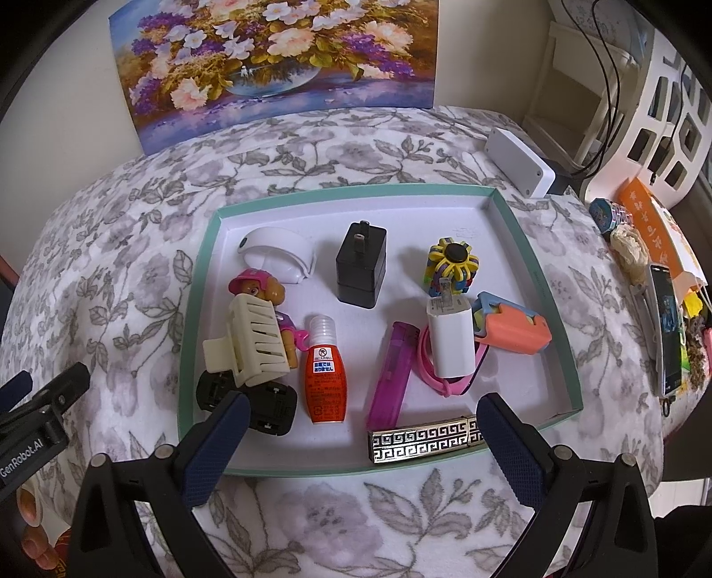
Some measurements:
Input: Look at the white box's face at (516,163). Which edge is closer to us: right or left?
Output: Right
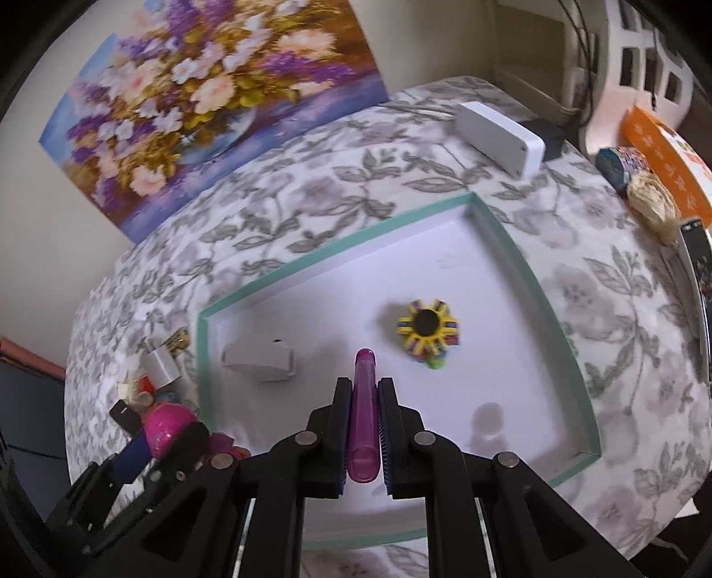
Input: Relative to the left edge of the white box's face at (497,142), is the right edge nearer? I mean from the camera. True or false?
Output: True
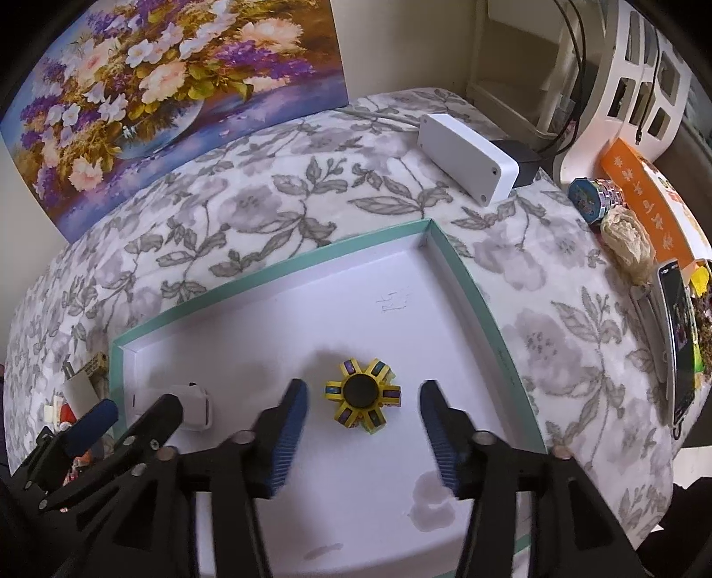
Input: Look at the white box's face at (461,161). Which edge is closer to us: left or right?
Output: Right
